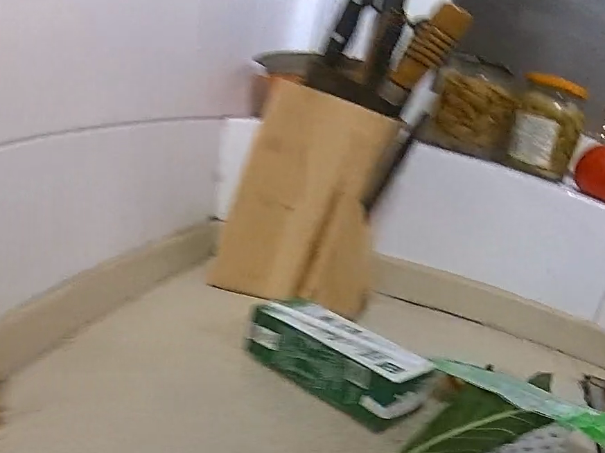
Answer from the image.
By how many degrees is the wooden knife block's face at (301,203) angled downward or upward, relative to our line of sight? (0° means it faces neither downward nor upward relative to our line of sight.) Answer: 9 deg down.
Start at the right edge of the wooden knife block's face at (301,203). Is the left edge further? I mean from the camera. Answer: Yep.
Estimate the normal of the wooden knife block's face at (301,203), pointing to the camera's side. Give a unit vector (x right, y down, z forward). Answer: (-0.32, 0.19, -0.93)
